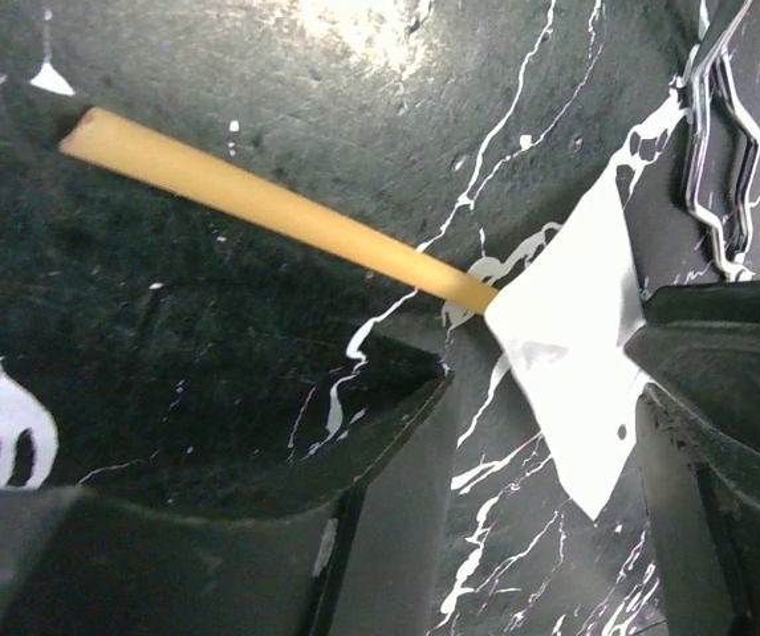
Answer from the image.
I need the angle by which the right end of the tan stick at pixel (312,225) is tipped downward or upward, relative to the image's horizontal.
downward by 23 deg
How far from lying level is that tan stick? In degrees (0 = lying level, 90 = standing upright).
0 deg
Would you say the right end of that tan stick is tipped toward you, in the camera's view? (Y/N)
N
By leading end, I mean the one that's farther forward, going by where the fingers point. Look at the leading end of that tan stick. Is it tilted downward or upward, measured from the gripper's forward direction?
downward
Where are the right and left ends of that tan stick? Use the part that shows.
(494,302) and (69,121)
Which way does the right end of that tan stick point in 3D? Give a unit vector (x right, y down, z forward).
[0.77, 0.26, 0.58]
